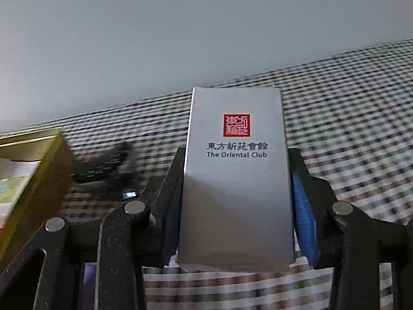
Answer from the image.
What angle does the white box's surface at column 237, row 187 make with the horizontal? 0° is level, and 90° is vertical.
28°
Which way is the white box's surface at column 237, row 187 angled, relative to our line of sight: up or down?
up
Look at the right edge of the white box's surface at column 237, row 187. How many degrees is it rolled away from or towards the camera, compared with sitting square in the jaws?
0°
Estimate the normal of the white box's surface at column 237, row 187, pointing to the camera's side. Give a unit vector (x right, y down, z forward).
x=-0.09, y=-0.40, z=-0.91
